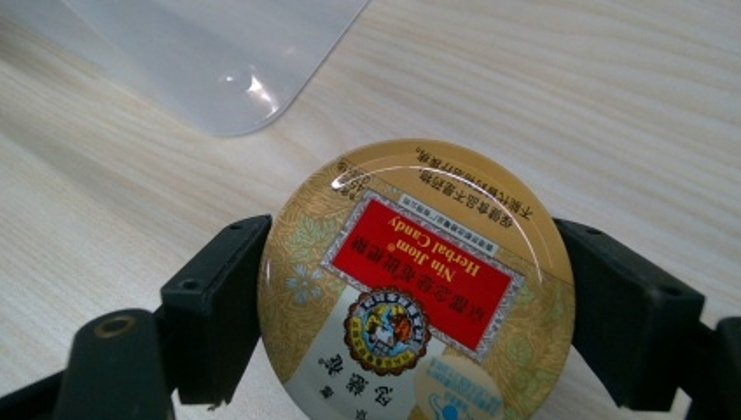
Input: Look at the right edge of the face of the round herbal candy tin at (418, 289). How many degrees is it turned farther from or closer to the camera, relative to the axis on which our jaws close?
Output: 2° closer to the camera
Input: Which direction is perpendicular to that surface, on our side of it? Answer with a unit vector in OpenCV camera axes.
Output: x=-0.03, y=-0.18, z=-0.98
